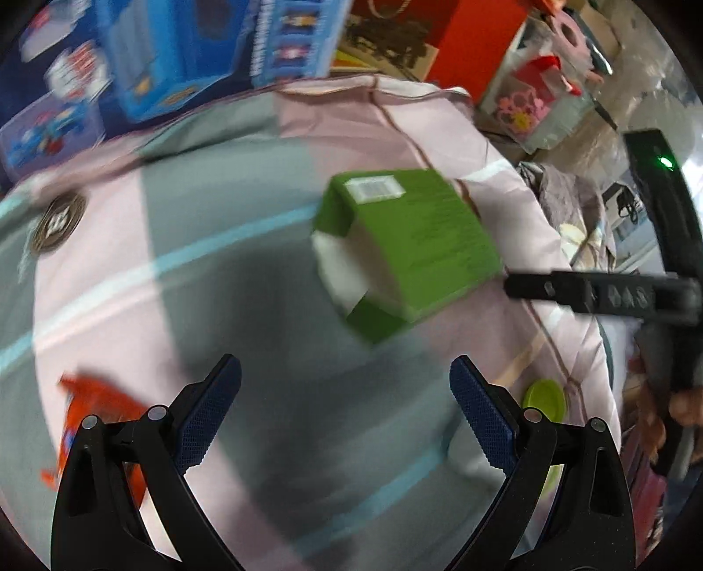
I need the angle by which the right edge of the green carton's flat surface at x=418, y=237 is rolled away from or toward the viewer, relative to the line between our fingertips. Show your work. Normal (right, down, forward): (0.31, -0.43, -0.85)
Line between the fingertips: (1.00, 0.01, 0.04)
Result: 15 degrees away
